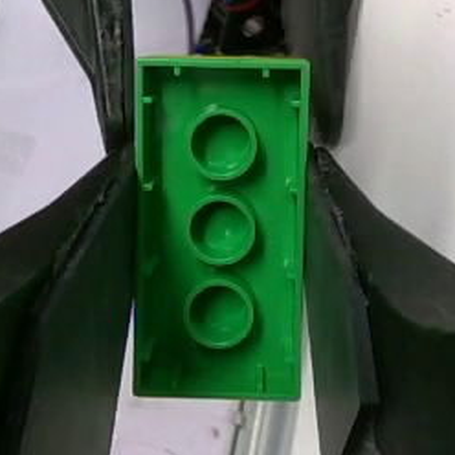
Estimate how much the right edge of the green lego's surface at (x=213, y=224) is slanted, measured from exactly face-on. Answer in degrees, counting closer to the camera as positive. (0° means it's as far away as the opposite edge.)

5

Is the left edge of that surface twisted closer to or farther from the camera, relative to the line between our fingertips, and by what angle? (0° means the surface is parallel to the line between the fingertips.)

Farther by 1°

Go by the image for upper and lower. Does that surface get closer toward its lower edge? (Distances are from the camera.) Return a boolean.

False

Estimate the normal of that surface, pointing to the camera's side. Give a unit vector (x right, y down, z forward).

x=-0.06, y=0.17, z=-0.98

